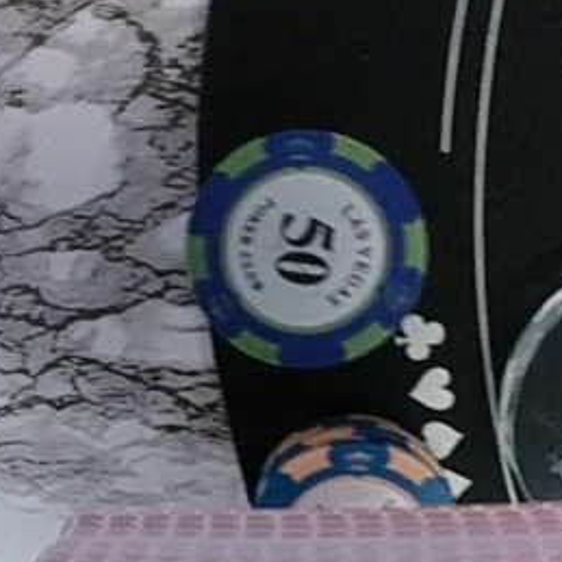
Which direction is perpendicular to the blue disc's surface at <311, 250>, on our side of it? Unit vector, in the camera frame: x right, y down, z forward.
x=-0.05, y=0.16, z=-0.99
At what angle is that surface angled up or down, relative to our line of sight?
Down by 7 degrees
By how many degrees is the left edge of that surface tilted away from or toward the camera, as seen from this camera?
Away by 1 degree
